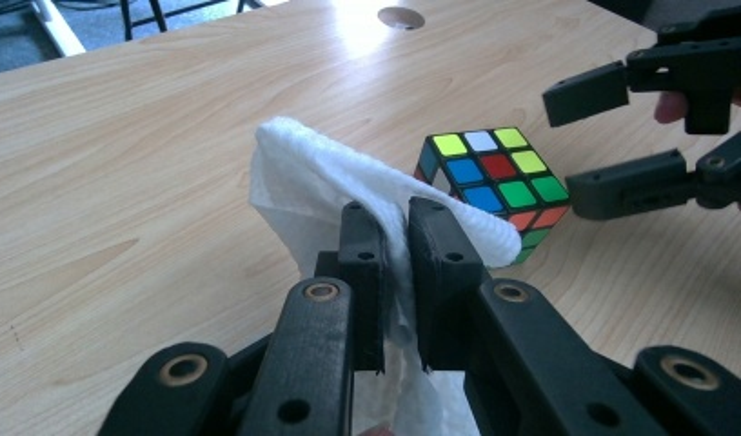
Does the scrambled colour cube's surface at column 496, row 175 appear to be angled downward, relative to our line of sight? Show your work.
Normal (right, down, forward): [0.12, -0.60, -0.79]
Result: no
